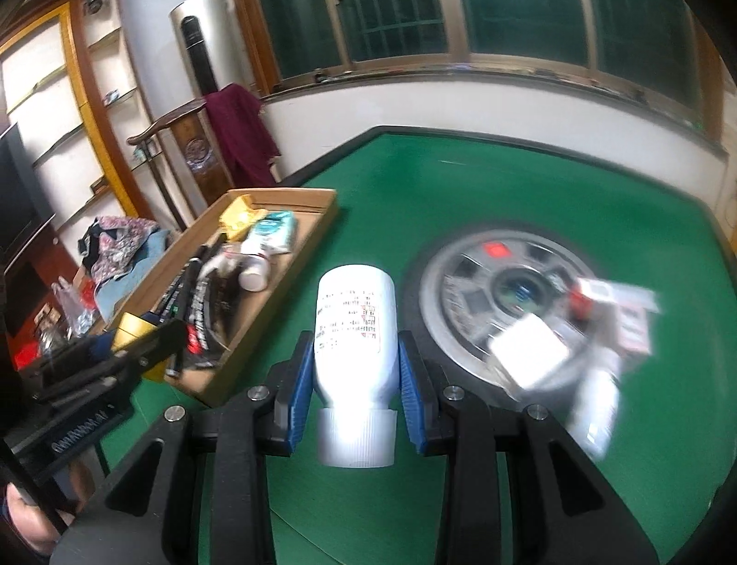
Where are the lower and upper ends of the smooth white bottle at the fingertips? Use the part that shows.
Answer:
(357, 468) and (357, 264)
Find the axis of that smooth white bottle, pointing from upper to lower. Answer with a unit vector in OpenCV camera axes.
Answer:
x=0.02, y=0.91, z=-0.42
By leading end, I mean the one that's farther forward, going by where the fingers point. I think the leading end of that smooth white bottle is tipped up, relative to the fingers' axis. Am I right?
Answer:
Yes.
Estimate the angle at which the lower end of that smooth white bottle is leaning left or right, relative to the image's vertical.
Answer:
0 degrees.
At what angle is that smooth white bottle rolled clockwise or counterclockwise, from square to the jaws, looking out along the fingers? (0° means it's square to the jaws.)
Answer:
0 degrees.
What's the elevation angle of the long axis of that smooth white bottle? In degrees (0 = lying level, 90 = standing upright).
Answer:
20 degrees.
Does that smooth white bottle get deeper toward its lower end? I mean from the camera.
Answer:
No.
